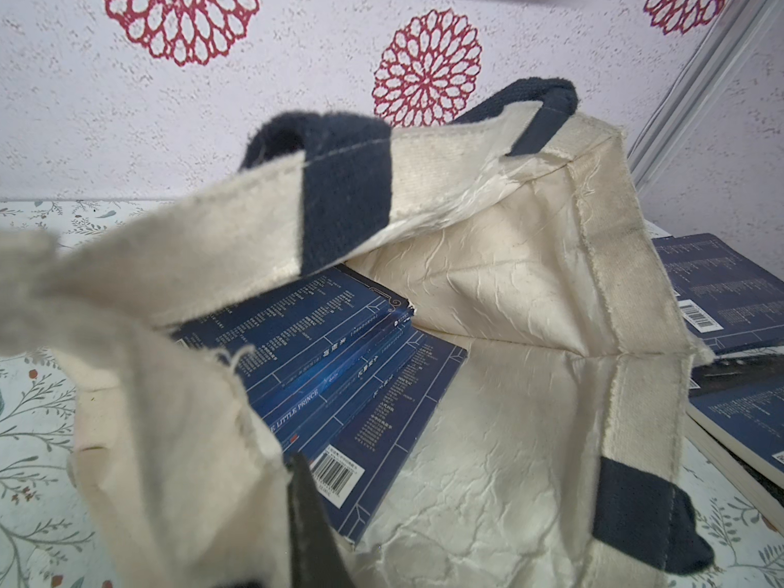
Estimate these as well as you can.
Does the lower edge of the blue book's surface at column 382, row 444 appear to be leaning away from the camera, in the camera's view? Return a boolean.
False

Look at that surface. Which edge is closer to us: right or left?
The left edge

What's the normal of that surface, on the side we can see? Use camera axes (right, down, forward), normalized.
(0.33, -0.70, -0.64)

